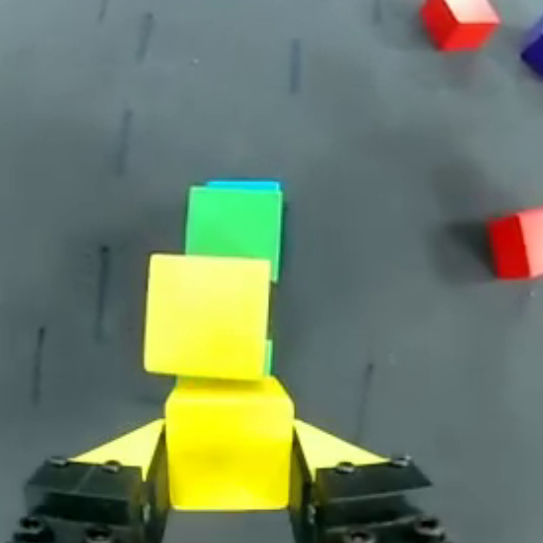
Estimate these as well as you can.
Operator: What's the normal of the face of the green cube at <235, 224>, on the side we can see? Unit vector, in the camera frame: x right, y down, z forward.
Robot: x=0.04, y=-0.10, z=-0.99
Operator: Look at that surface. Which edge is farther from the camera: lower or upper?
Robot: The upper edge.
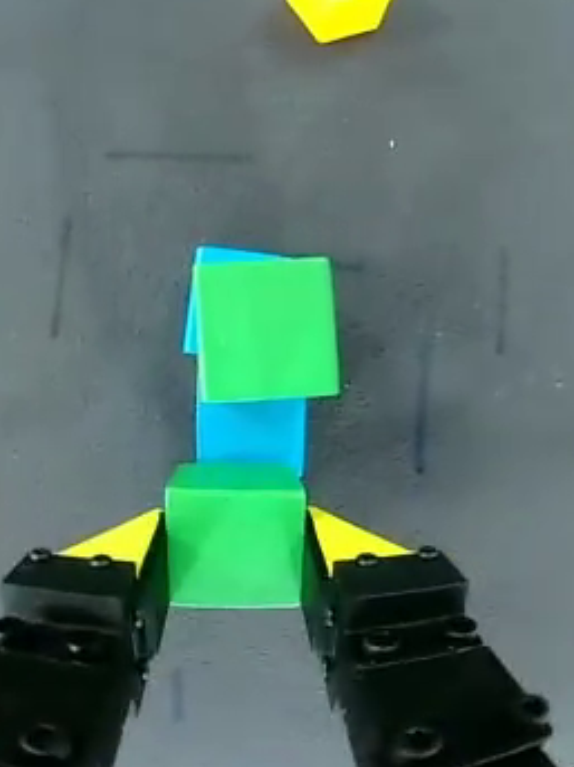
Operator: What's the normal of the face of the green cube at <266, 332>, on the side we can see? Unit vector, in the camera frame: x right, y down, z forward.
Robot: x=0.10, y=0.05, z=-0.99
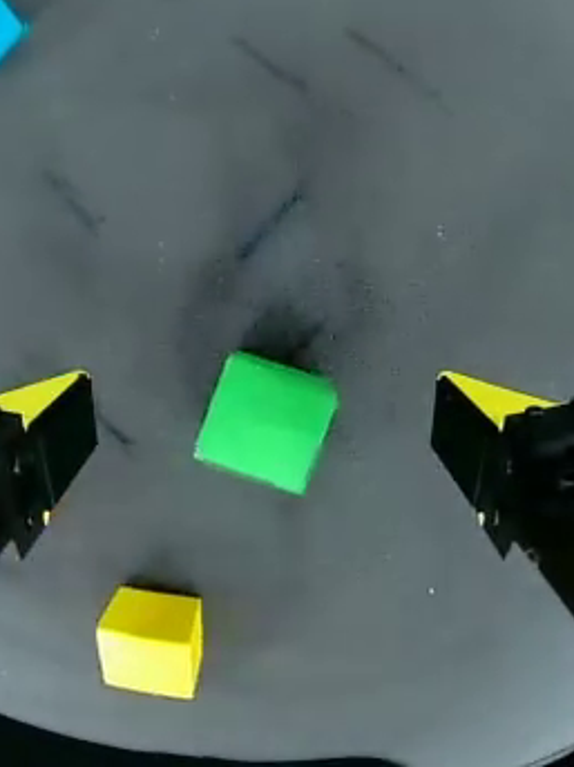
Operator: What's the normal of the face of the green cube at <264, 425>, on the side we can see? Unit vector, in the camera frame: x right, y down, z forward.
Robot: x=0.02, y=0.16, z=-0.99
